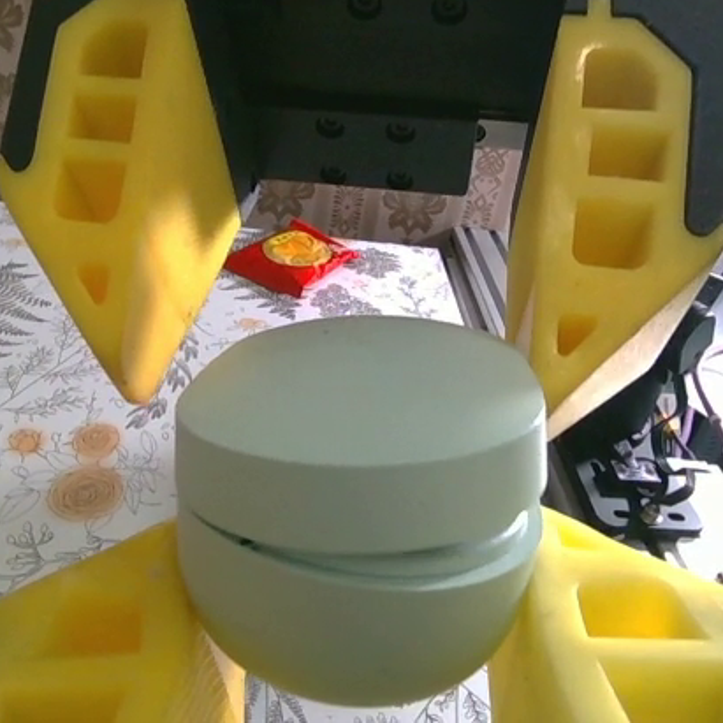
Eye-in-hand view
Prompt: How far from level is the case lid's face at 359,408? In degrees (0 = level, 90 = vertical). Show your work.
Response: Normal (right, down, forward): x=-0.01, y=-0.92, z=-0.38
Up: x=0.16, y=-0.79, z=-0.59
Result: 17 degrees.

